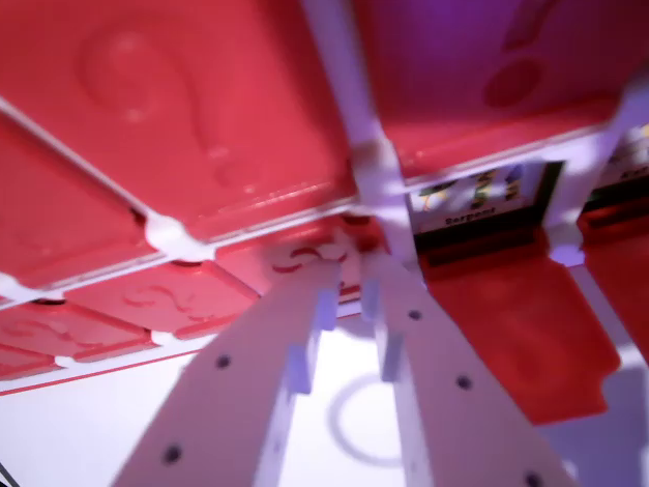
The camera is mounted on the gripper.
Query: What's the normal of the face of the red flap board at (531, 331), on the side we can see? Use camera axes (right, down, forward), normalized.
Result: x=-0.30, y=-0.50, z=-0.81
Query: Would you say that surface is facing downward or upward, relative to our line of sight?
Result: up
